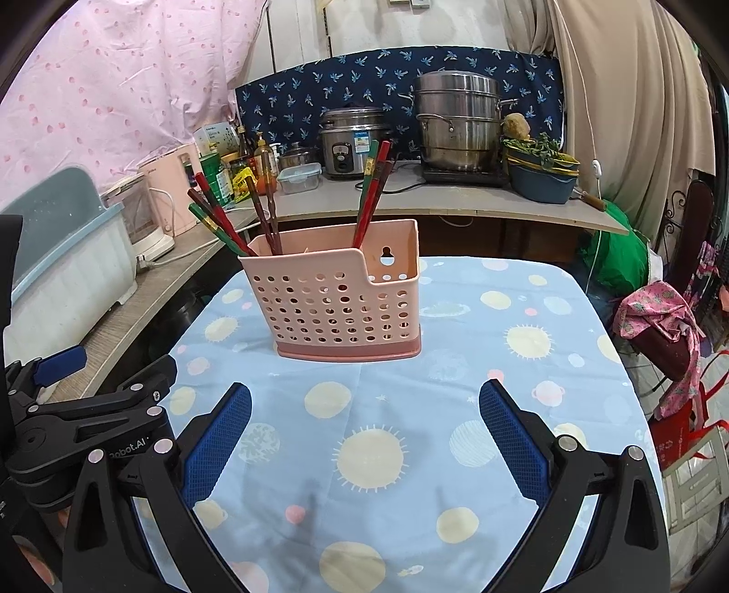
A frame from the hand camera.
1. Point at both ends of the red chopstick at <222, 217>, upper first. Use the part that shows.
<195, 173> and <251, 260>
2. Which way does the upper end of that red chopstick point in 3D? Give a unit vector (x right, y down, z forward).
(-0.23, -0.60, -0.76)
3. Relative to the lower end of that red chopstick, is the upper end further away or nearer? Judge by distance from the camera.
nearer
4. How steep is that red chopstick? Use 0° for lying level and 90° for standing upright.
74°
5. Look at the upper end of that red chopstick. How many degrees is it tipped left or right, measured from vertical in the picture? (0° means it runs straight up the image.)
33° left
